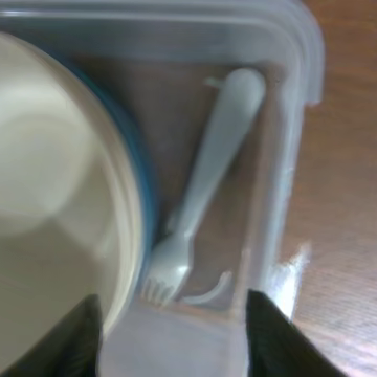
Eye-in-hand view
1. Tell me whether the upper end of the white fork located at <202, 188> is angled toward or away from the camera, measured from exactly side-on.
Toward
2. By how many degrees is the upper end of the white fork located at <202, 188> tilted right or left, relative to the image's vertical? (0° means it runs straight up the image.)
22° right
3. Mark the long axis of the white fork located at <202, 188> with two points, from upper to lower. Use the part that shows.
<250, 69> and <154, 304>
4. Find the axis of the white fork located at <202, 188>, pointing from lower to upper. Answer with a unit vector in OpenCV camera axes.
x=0.35, y=-0.88, z=-0.31
